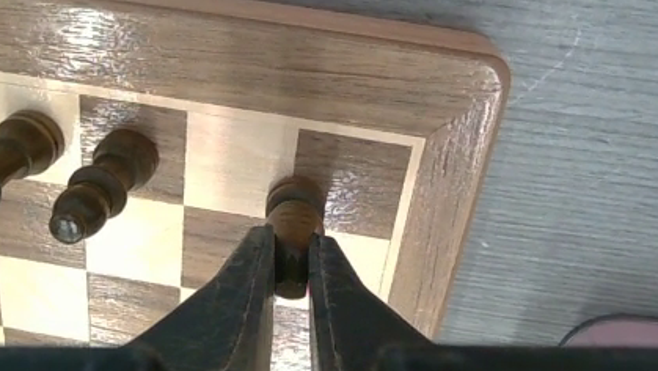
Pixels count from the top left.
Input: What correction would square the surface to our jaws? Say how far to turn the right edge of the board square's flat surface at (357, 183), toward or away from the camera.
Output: Turn it away from the camera by 6°.
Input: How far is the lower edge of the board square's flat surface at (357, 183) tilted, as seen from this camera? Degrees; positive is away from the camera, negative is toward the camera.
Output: 27
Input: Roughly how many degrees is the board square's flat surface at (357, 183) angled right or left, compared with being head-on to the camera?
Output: Left by 1°.
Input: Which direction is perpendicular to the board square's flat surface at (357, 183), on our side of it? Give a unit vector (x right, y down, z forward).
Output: (-0.06, 0.46, -0.88)
